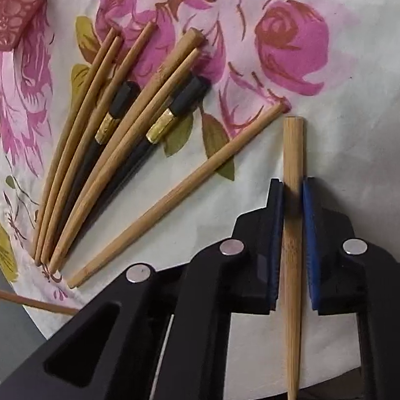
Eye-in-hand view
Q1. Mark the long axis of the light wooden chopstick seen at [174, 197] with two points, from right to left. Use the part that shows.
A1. [282, 104] and [70, 288]

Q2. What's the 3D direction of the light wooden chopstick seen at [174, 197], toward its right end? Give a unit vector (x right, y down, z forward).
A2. (0.63, -0.51, -0.58)

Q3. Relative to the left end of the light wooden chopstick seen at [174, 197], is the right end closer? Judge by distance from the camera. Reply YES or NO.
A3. YES

